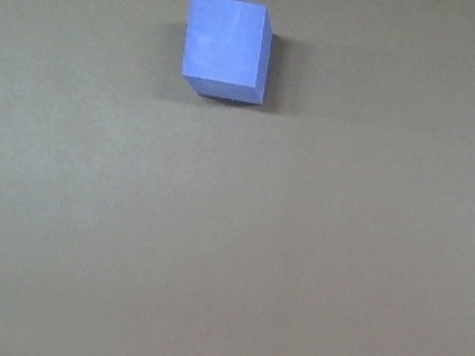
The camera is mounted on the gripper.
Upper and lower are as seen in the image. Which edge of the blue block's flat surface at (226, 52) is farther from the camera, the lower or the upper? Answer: upper
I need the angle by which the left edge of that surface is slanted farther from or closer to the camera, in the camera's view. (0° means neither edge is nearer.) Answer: 9 degrees farther
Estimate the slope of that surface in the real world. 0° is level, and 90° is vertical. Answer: 2 degrees
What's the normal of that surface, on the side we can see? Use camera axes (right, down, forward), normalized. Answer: [-0.14, -0.08, -0.99]
